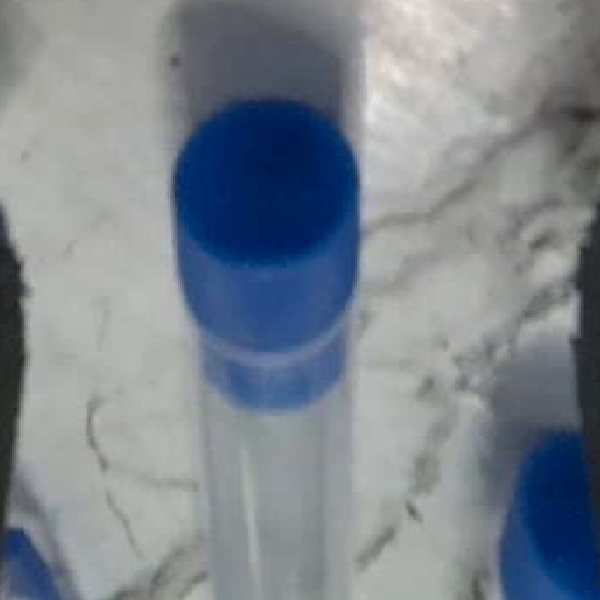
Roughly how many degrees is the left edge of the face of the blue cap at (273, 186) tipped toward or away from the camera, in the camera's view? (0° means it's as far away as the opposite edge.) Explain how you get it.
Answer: Normal (right, down, forward): x=-0.12, y=-0.38, z=-0.92
Result: Away from the camera by 9 deg.
